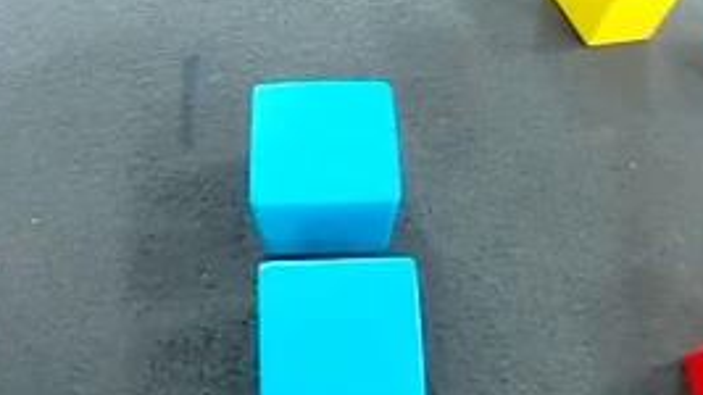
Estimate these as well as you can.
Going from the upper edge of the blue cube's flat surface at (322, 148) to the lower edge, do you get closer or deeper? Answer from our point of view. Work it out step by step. Normal (right, down, forward): (0.04, -0.43, -0.90)
Result: Closer.
